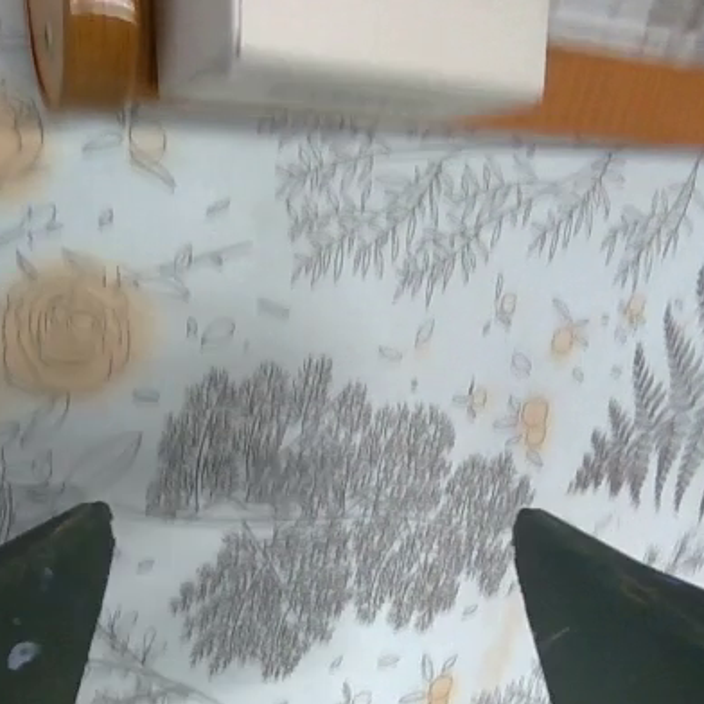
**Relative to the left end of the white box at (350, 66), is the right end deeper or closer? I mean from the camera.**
Deeper

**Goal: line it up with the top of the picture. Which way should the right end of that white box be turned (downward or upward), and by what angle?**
Turn it up by 2 deg

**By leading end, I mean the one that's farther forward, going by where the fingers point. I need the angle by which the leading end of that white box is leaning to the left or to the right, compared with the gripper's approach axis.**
Right by 72 deg

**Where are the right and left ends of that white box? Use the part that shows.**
(545, 72) and (157, 61)

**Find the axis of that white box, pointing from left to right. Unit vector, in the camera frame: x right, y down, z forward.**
[0.93, -0.09, 0.36]

